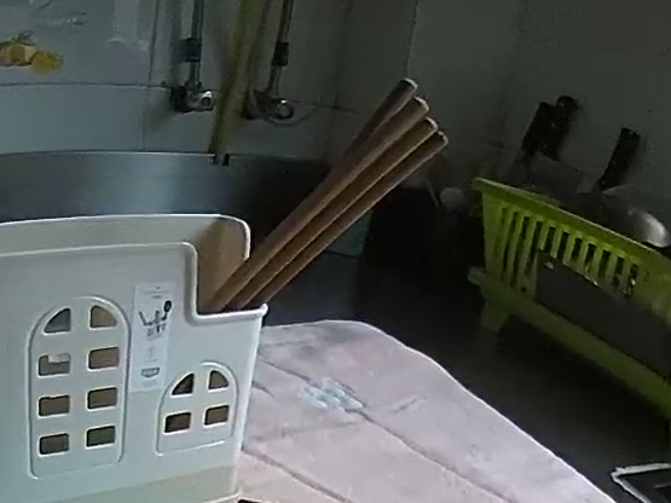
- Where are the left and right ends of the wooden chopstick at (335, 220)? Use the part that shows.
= (235, 318) and (439, 128)
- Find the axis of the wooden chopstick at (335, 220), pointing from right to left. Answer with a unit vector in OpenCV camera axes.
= (-0.69, 0.68, 0.26)
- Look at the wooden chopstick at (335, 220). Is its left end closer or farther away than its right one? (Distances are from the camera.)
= farther away
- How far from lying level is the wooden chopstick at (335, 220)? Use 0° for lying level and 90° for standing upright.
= 56°
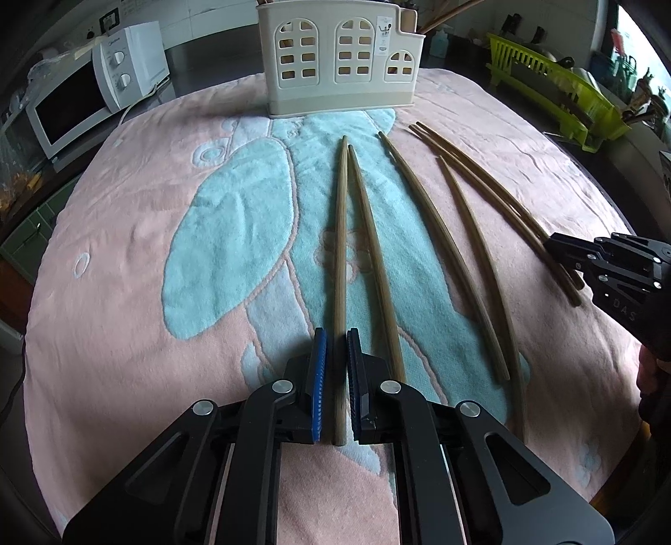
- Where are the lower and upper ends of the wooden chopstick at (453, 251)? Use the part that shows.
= (505, 381) and (379, 132)
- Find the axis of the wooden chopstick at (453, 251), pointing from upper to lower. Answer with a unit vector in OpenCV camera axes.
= (0.22, 0.85, -0.49)
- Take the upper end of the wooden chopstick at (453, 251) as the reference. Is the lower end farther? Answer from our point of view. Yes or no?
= no
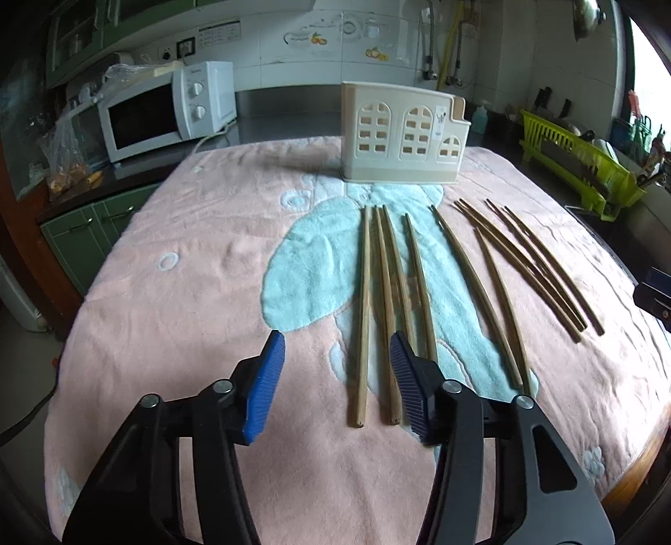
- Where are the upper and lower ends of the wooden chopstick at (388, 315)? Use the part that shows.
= (378, 206) and (392, 424)
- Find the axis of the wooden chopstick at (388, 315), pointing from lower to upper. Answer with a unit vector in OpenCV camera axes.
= (0.07, -0.71, 0.70)
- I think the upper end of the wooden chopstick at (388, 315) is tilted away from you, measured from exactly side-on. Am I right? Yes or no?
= yes
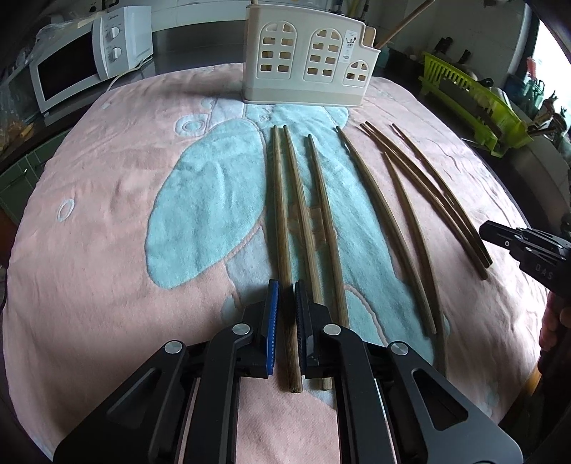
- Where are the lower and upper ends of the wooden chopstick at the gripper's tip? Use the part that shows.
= (294, 393) and (275, 125)
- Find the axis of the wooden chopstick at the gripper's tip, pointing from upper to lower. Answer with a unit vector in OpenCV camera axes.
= (0.07, 0.84, -0.53)
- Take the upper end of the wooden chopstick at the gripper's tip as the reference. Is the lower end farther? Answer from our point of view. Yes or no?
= no
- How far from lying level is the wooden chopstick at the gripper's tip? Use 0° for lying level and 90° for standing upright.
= 0°
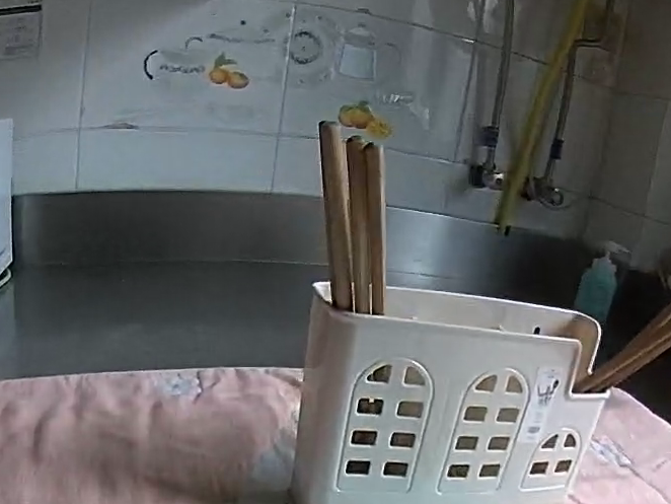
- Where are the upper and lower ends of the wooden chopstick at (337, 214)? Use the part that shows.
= (330, 120) and (342, 310)
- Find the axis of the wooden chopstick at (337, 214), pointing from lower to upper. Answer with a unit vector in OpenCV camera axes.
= (-0.05, -0.83, -0.55)
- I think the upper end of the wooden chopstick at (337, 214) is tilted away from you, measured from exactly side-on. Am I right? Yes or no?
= no
